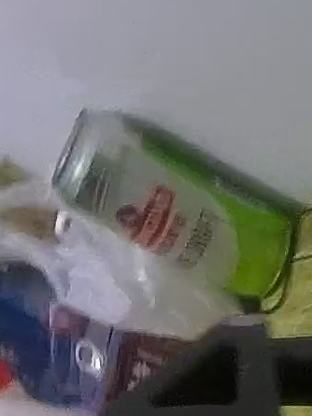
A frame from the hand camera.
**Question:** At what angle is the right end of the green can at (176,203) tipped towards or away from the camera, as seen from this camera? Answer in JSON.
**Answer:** {"direction": "away", "degrees": 14}

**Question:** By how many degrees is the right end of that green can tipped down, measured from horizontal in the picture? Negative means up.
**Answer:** 29

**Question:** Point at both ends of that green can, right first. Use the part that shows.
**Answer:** (288,262) and (68,139)

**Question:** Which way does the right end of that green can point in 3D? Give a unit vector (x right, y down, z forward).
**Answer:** x=0.88, y=0.42, z=0.20

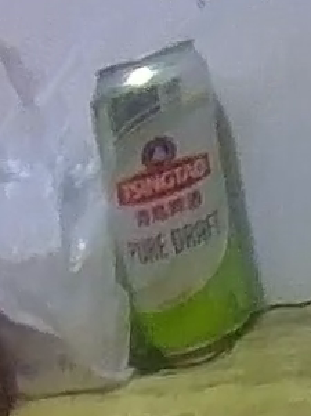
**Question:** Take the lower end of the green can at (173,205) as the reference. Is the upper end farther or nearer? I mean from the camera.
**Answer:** nearer

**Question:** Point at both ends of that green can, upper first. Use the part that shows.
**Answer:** (147,52) and (208,357)

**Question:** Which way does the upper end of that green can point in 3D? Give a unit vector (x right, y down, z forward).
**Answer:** x=-0.27, y=-0.95, z=-0.16

